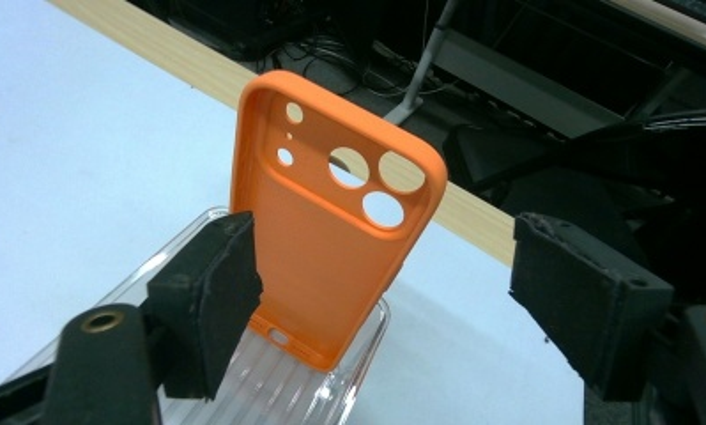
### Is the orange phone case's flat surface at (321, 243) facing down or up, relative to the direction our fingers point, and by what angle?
down by 18 degrees

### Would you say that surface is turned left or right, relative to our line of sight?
left

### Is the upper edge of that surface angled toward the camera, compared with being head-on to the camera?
yes

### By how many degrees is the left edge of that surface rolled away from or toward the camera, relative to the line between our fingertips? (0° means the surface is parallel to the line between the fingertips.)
away by 24 degrees

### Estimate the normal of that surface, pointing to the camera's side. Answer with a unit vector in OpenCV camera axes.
x=-0.41, y=0.53, z=-0.74

